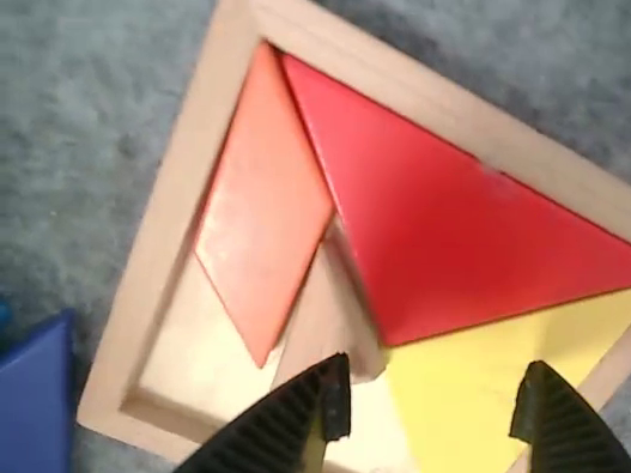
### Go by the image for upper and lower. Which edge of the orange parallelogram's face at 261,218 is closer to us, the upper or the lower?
Upper.

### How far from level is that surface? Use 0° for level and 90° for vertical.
2 degrees.

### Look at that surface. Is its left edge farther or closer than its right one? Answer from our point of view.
Farther.

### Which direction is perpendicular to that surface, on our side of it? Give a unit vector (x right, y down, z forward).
x=-0.18, y=0.33, z=-0.93

